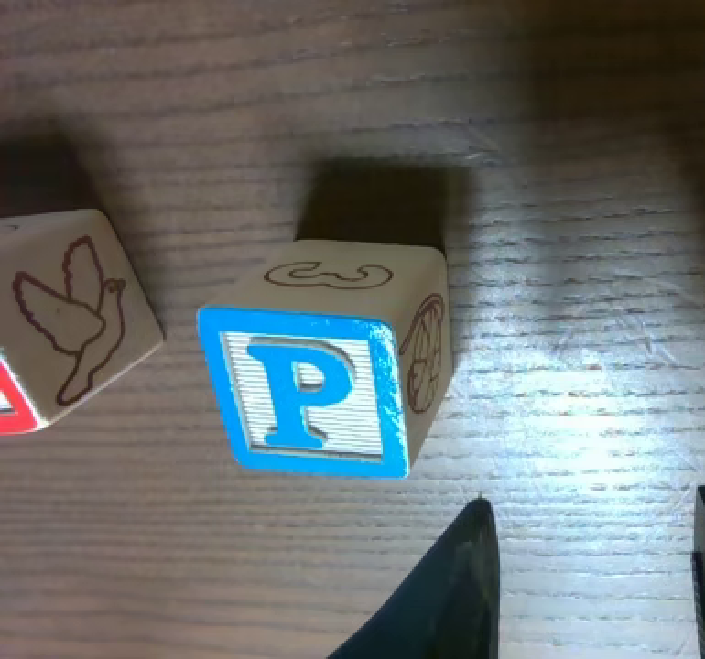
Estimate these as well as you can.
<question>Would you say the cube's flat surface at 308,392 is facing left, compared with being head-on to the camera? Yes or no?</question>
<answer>Yes</answer>
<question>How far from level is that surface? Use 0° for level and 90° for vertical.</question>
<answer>0 deg</answer>
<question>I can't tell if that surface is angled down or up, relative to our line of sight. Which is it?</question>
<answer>Down</answer>
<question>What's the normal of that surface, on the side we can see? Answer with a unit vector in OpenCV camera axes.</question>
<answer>(-0.36, 0.44, -0.82)</answer>
